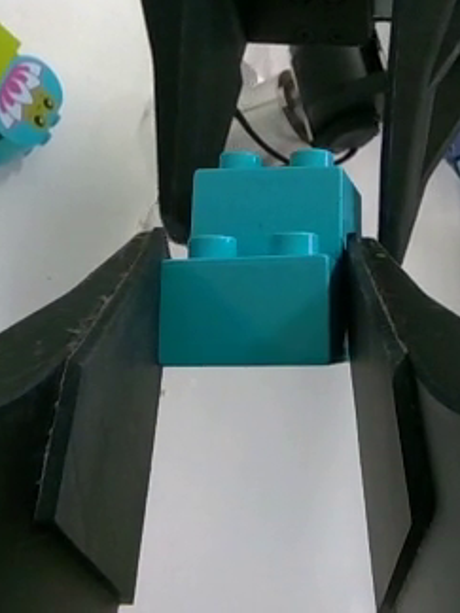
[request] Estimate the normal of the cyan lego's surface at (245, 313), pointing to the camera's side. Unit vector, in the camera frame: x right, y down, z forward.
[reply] (-0.23, -0.02, -0.97)
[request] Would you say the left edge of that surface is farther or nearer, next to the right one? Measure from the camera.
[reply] Farther.
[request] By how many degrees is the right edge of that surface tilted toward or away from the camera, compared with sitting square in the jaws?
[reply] Toward the camera by 9°.
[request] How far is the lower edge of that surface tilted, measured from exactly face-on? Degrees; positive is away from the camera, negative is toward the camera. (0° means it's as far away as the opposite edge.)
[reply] -1
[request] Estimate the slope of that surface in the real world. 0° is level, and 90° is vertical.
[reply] 64°.
